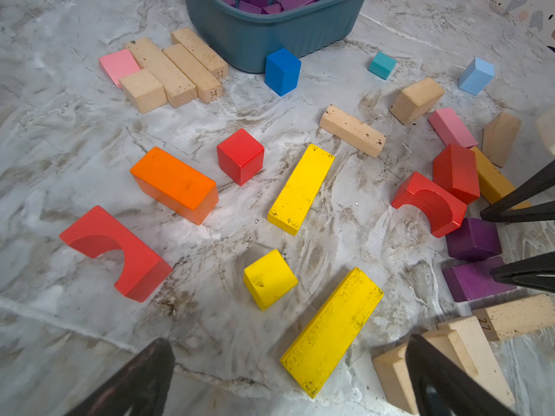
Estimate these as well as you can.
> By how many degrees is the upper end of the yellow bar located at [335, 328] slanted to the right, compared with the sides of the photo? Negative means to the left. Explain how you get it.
Ends: upper [373, 280]; lower [295, 380]
Result: 38
